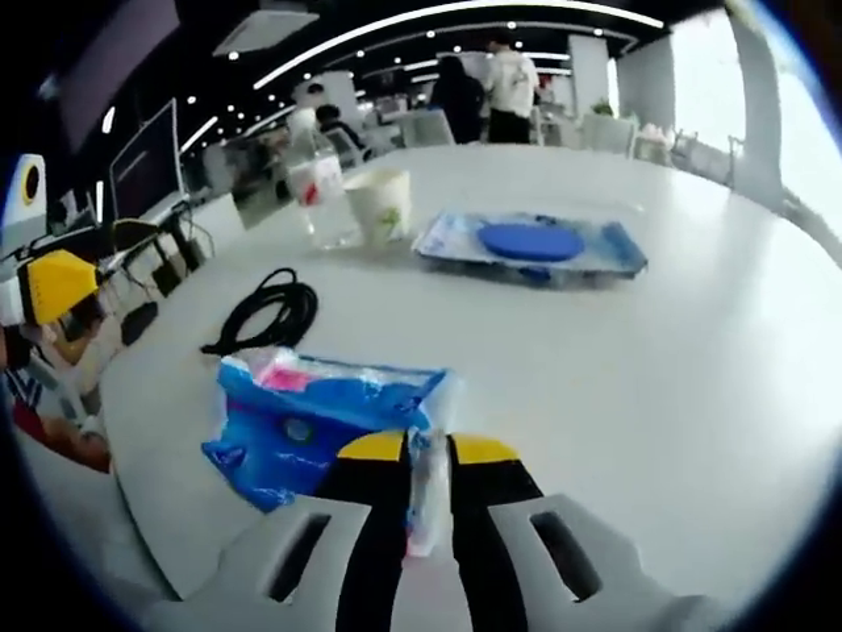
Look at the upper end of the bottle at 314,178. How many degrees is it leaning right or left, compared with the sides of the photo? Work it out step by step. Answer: Ends: upper 300,108; lower 332,248
Result: 13° left
